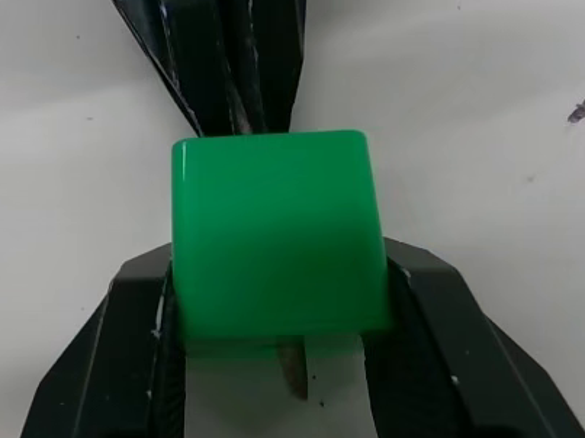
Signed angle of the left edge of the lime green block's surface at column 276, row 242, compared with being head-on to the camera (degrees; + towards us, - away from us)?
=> 3
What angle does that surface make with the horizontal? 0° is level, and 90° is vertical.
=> 2°
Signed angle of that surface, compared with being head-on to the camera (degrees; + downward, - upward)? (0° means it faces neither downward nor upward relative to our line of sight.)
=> -15
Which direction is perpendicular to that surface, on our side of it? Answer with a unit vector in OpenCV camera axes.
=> x=0.08, y=-0.30, z=-0.95
